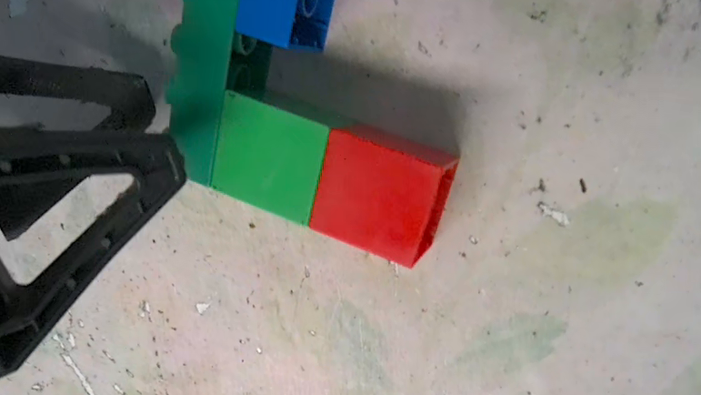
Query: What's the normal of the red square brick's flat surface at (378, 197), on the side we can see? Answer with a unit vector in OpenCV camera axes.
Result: [-0.29, 0.11, -0.95]
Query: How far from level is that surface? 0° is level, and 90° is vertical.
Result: 2 degrees.
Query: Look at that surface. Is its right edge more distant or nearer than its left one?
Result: Nearer.
